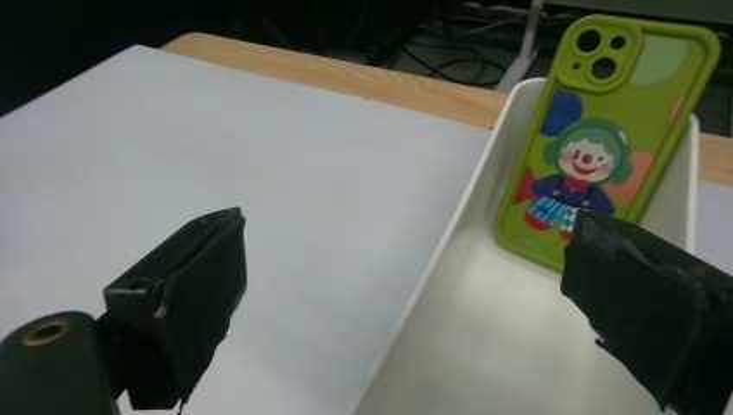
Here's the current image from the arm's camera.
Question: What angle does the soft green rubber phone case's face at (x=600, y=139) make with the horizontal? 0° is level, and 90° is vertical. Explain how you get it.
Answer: Normal (right, down, forward): (-0.52, 0.16, -0.84)
Up: (-0.09, -0.66, -0.75)
Result: 55 degrees

